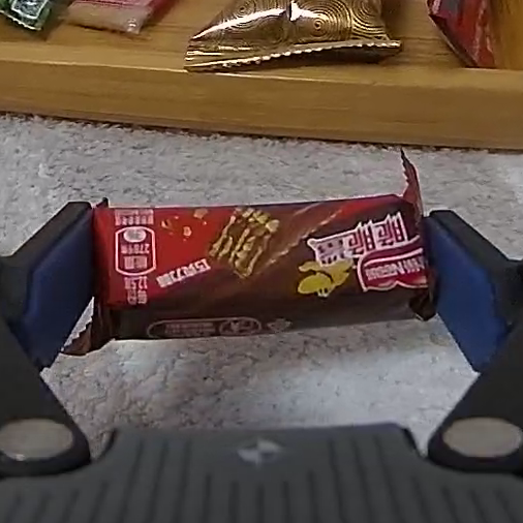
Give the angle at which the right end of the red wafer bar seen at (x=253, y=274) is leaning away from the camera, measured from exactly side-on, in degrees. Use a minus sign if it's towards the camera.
8
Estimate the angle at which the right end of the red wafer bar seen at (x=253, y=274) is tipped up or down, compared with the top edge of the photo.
up by 4 degrees
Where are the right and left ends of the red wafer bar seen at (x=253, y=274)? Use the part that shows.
(x=429, y=257) and (x=77, y=282)
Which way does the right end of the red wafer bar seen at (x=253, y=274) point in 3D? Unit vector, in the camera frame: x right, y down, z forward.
x=0.99, y=-0.07, z=0.14
